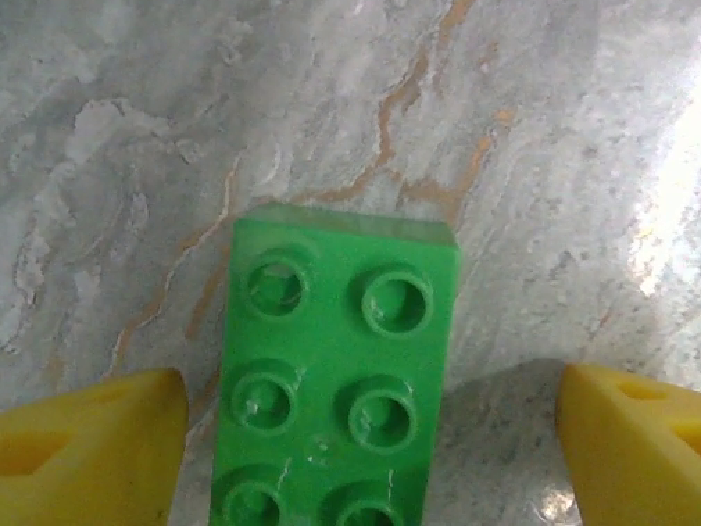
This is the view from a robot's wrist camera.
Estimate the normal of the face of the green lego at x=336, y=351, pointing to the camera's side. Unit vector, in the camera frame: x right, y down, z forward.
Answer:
x=-0.09, y=0.21, z=-0.97
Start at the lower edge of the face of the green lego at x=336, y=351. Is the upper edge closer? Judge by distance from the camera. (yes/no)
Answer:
Yes
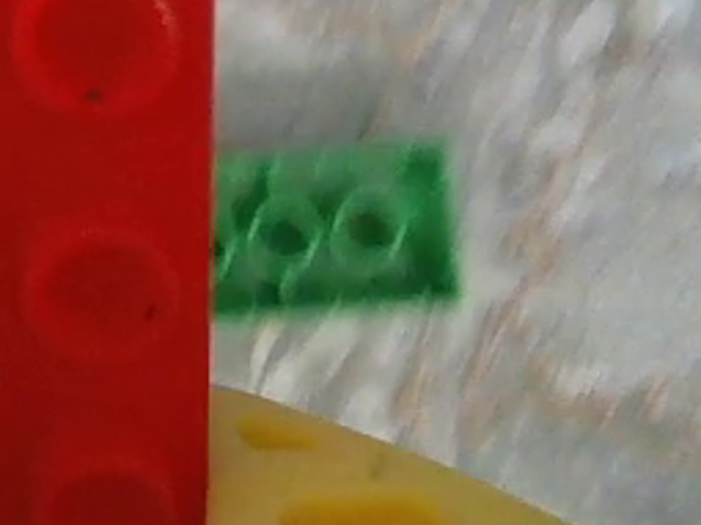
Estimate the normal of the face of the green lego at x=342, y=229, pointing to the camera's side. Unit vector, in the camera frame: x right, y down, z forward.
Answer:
x=0.16, y=0.22, z=-0.96
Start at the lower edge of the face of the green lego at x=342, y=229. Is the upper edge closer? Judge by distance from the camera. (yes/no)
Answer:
Yes
